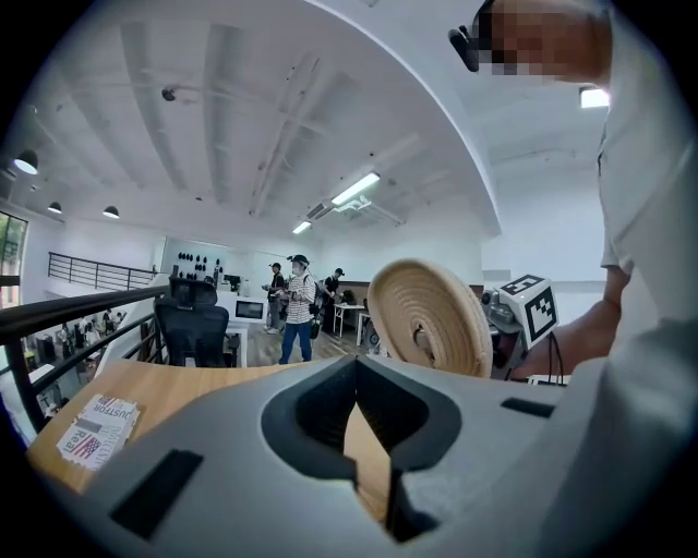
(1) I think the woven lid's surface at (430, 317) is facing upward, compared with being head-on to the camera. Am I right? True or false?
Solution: false
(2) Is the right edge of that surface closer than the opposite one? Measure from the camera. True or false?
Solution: true
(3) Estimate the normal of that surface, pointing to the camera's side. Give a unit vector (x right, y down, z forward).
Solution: x=-0.82, y=0.31, z=-0.49
